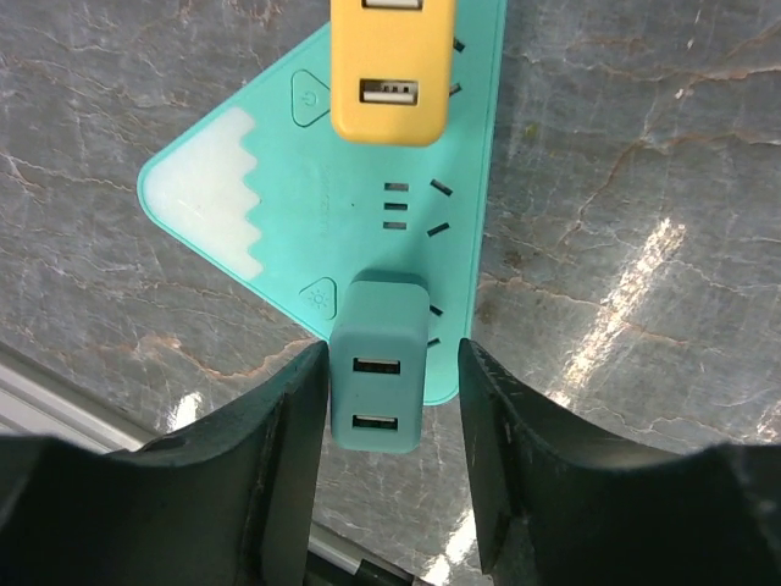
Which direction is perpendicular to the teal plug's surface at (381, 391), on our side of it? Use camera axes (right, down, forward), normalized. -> (-0.06, 0.30, -0.95)
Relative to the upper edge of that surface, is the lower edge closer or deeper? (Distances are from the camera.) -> Deeper
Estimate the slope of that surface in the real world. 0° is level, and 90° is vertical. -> 12 deg
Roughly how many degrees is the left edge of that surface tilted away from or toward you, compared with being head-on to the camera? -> 5 deg away
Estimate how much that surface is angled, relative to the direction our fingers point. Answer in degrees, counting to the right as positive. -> -3
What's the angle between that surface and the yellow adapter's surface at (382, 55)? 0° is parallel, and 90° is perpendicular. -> 5 deg
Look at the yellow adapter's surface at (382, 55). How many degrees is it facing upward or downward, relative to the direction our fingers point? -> 28 deg up
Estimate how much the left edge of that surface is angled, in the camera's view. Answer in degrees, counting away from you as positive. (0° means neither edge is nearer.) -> 6
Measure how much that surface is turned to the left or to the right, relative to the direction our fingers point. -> 5 deg left
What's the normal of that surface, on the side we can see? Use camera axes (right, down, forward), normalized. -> (-0.10, 0.38, -0.92)
